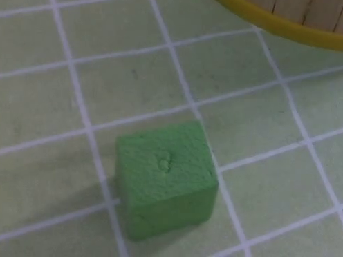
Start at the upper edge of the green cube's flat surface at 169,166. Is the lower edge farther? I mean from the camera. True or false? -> False
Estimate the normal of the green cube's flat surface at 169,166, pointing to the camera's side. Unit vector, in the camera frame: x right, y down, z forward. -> [0.04, -0.51, -0.86]
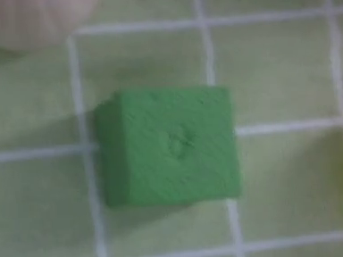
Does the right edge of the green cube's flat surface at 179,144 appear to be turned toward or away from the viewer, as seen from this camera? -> Away
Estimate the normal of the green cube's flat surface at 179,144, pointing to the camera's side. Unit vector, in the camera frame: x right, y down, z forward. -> [0.31, -0.18, -0.93]
